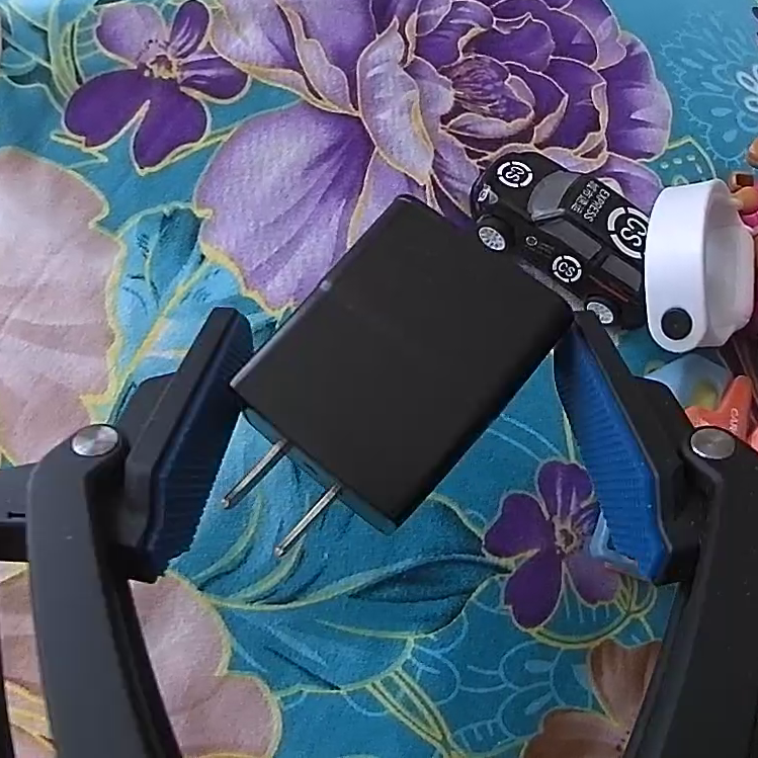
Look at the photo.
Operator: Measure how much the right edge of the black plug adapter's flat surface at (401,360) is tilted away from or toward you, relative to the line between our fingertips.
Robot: 1 degree away from me
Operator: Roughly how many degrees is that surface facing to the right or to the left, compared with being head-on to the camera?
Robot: 3 degrees to the right
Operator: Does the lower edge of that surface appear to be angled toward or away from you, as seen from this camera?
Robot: toward me
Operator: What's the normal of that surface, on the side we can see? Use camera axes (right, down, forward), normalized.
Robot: [0.01, -0.22, -0.98]
